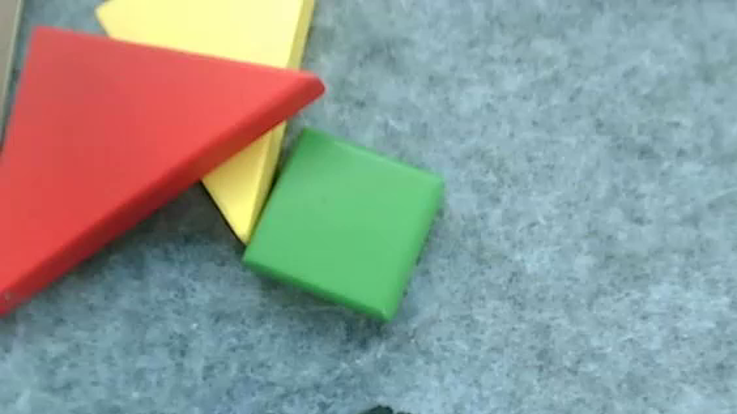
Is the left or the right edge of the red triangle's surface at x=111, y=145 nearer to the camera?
the right edge

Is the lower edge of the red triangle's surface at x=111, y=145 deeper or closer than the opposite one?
closer

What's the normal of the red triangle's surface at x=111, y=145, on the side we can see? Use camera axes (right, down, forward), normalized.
(-0.17, -0.28, -0.95)

